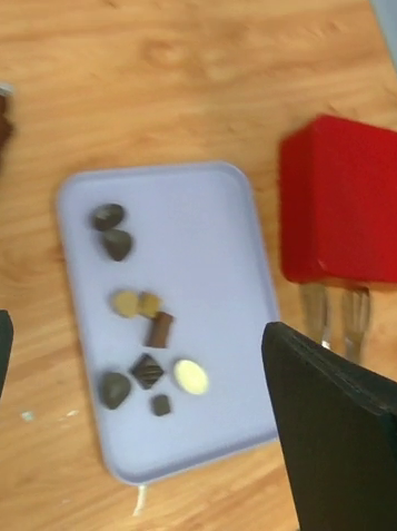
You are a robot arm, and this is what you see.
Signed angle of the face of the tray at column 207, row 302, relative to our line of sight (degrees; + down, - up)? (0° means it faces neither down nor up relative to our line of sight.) -6
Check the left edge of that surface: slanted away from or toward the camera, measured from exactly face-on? Toward
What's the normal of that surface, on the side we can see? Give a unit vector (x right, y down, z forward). (0.45, -0.16, -0.88)
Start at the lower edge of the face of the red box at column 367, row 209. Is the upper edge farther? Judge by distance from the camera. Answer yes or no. Yes
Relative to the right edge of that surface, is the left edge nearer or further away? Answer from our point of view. Nearer
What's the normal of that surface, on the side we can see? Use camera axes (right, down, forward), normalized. (0.43, -0.16, -0.89)
